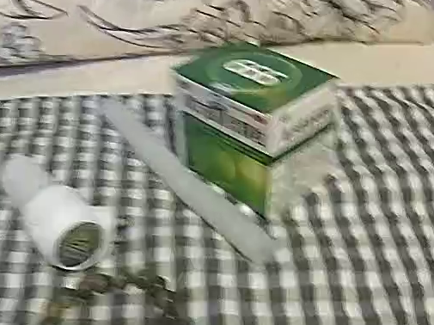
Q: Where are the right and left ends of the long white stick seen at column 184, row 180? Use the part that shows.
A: column 265, row 260 and column 100, row 104
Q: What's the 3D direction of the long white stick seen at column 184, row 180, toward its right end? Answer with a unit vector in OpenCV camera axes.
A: x=0.59, y=0.49, z=-0.64
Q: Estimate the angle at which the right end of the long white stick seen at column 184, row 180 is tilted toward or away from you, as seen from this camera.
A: 44 degrees toward me
